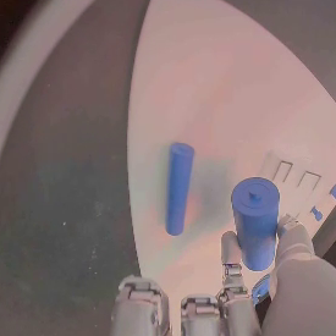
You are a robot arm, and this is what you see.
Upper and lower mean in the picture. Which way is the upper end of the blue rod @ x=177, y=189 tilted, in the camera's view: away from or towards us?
towards
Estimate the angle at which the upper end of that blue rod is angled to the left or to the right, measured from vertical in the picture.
5° right
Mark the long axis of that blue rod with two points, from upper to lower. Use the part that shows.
x=182, y=143 and x=174, y=235
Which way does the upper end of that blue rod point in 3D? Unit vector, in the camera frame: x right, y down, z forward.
[0.06, -0.91, -0.40]
